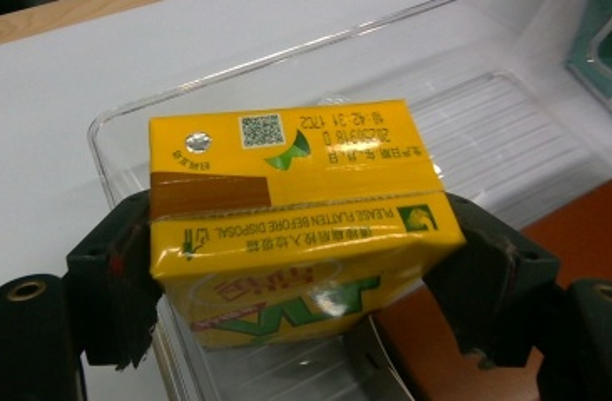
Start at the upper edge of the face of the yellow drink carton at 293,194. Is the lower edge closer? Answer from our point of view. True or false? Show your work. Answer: Normal (right, down, forward): [0.16, -0.43, -0.89]
Result: true
